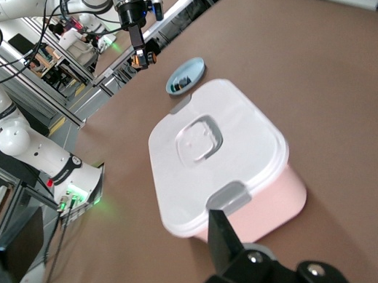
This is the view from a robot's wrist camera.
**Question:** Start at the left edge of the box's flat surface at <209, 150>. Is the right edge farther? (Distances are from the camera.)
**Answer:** no

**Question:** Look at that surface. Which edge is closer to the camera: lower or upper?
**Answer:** the lower edge

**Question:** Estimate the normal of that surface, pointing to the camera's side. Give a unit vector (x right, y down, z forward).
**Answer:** (-0.61, -0.56, -0.56)

